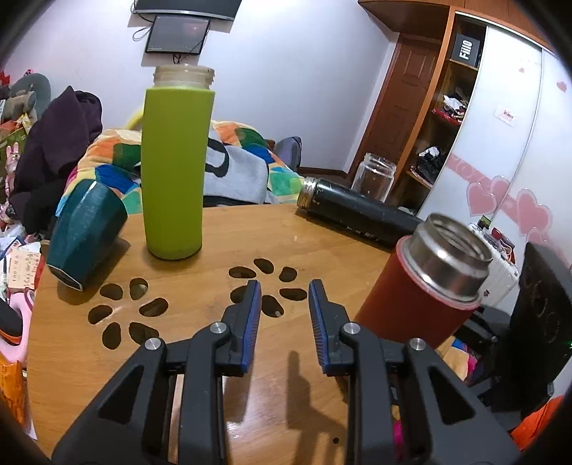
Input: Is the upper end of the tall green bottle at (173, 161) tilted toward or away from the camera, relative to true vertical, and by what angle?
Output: 0°
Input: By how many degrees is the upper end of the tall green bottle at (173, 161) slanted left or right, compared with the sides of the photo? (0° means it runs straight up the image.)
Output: Right by 4°
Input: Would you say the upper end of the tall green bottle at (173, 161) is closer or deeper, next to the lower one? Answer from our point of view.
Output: Closer
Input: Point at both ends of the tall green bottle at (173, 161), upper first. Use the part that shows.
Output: (187, 64) and (174, 259)
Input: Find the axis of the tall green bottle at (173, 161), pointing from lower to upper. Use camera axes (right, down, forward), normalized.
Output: x=0.24, y=-0.82, z=-0.52
